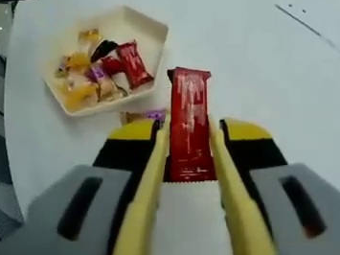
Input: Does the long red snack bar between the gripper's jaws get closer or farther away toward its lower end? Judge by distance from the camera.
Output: closer
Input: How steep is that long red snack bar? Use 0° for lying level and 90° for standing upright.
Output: 10°
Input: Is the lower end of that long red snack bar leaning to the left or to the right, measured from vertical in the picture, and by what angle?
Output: 0°
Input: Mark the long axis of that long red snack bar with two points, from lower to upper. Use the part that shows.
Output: <191, 181> and <190, 67>
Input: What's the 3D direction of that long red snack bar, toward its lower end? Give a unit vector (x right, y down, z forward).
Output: [-0.07, 0.86, -0.51]
